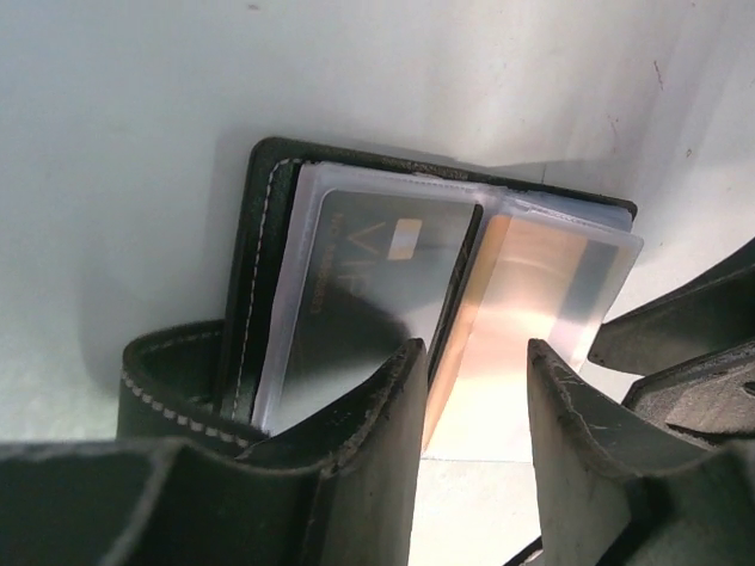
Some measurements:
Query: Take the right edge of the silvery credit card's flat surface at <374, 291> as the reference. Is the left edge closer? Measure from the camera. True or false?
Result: True.
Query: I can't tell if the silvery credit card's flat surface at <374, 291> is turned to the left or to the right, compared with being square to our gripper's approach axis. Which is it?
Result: Right.
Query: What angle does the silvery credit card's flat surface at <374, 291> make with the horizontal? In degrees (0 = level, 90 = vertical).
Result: 1°.
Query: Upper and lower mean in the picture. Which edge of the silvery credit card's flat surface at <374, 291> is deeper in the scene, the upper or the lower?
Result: Lower.
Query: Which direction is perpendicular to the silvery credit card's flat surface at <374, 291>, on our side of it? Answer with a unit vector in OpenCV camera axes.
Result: x=0.56, y=0.42, z=-0.71
